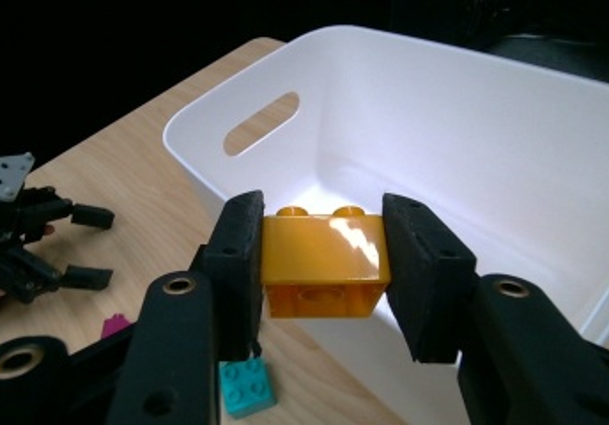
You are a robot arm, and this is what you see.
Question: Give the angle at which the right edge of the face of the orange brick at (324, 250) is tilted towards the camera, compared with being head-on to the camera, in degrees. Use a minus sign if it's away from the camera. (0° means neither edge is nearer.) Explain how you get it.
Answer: Normal (right, down, forward): [0.04, -0.48, -0.88]
Result: -5

